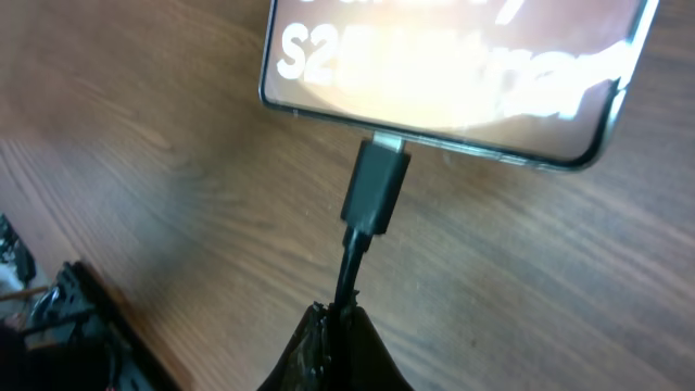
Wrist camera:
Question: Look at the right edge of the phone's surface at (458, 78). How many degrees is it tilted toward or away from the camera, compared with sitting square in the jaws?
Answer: Toward by 28 deg

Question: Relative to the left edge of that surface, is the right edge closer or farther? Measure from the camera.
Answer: Closer

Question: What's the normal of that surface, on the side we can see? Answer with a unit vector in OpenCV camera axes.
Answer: [-0.47, 0.09, -0.88]

